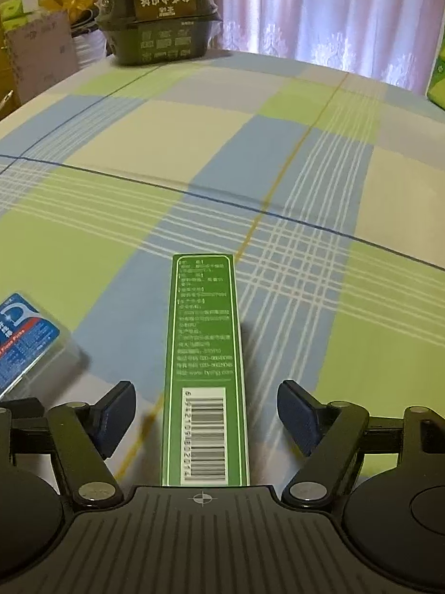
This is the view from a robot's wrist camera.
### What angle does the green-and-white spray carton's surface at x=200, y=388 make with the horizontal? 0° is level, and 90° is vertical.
2°

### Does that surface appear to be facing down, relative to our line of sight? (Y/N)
N

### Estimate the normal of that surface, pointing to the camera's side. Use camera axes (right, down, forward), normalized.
(0.03, -0.62, -0.79)

